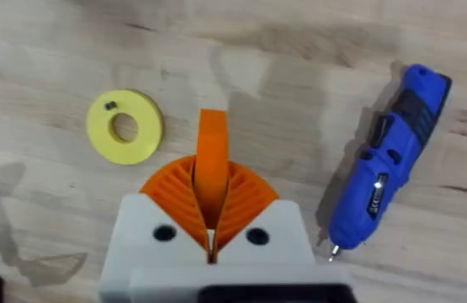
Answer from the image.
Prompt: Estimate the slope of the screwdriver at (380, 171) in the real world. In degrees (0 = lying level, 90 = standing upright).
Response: 3°

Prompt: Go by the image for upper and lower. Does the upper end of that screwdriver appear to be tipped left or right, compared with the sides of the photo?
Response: right

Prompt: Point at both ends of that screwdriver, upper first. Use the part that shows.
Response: (437, 69) and (329, 261)

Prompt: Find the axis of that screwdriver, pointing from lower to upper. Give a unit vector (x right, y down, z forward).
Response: x=0.39, y=-0.90, z=-0.20

